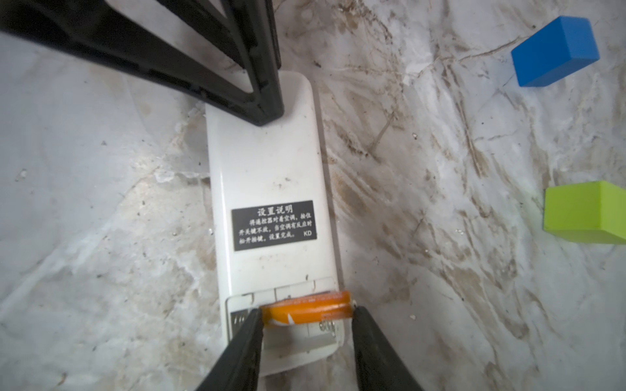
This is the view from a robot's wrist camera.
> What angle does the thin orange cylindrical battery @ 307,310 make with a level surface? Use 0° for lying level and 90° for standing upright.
18°
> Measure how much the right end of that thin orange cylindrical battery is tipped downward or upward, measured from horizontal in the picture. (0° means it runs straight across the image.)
10° up
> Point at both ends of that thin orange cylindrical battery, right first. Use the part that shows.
351,302 and 261,318
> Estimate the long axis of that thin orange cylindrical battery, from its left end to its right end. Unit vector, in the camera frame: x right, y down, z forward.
(0.98, -0.20, -0.06)
